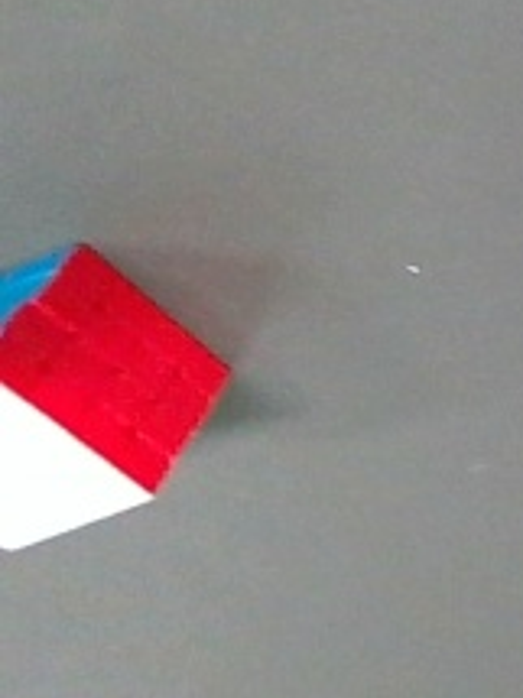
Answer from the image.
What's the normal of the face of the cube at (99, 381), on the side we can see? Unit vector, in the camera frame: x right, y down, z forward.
[0.64, -0.33, -0.69]
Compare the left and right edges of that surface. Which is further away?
right
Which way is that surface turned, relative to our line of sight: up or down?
up
